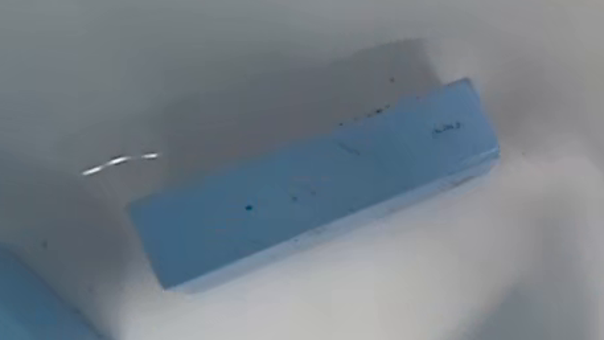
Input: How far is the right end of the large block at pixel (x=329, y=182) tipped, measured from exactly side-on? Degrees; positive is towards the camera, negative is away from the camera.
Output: 0
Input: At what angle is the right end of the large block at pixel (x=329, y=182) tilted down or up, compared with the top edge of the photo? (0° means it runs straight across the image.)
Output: up by 22 deg
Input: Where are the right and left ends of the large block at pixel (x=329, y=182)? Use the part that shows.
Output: (x=489, y=119) and (x=145, y=255)
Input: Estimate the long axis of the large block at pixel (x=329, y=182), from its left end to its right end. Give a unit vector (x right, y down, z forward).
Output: x=0.93, y=-0.38, z=-0.01
